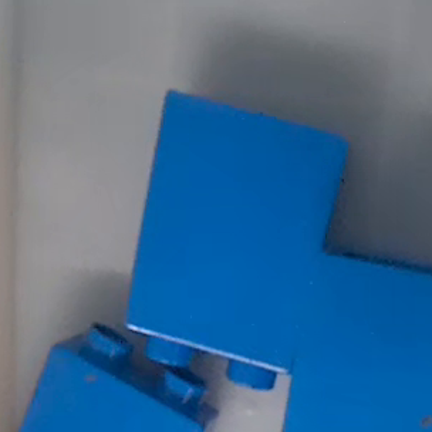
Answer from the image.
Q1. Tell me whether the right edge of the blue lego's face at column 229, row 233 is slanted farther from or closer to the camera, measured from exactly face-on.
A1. Closer.

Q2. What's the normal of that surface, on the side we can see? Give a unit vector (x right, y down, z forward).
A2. [-0.22, -0.03, -0.98]

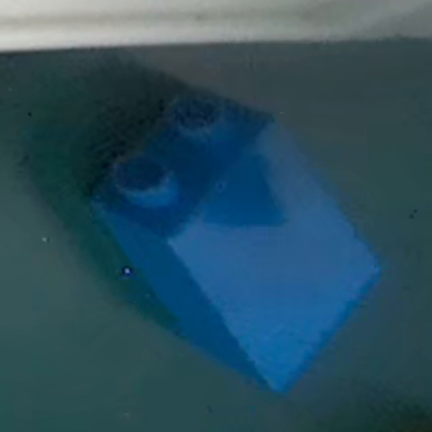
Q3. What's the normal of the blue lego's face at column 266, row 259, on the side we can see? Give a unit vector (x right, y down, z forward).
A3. [0.75, 0.29, -0.59]

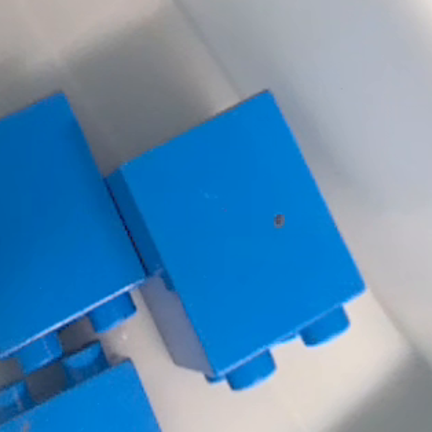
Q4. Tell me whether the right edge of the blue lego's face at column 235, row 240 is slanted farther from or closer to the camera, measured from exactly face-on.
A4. Farther.

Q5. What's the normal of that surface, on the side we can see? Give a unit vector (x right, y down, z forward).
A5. [0.19, -0.11, -0.97]

